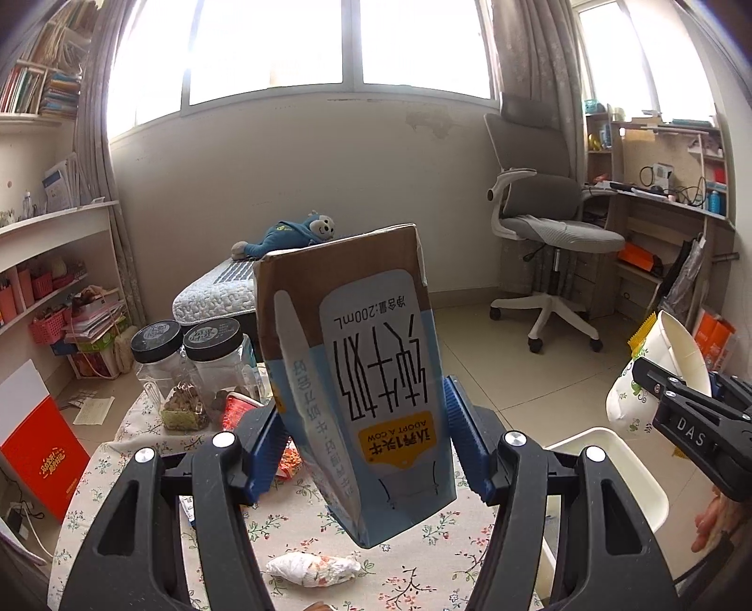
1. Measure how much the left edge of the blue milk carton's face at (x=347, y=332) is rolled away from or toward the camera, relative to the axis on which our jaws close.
Toward by 21°.
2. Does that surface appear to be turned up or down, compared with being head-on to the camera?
Down.
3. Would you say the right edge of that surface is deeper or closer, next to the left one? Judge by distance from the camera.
Deeper.
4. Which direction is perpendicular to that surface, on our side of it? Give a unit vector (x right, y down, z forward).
[0.38, 0.12, -0.92]
